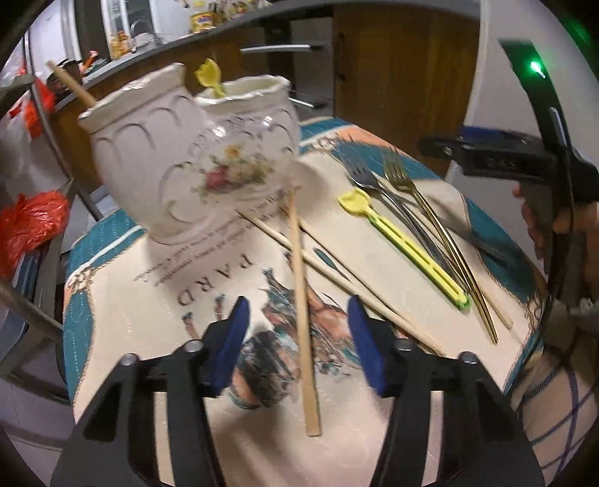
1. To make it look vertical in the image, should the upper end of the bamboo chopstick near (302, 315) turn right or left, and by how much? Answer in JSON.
{"turn": "right", "degrees": 5}
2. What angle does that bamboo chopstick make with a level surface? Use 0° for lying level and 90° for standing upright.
0 degrees
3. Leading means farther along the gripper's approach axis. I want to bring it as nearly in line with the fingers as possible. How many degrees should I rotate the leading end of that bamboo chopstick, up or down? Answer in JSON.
{"turn": "down", "degrees": 37}
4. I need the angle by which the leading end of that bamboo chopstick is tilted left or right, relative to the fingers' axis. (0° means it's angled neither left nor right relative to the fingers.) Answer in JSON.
{"direction": "left", "degrees": 5}
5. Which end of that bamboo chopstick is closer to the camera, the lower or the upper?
The lower end
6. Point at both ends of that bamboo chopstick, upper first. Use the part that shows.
(291, 192) and (313, 436)
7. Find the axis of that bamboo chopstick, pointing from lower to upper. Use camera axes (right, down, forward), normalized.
x=-0.08, y=-0.78, z=0.62
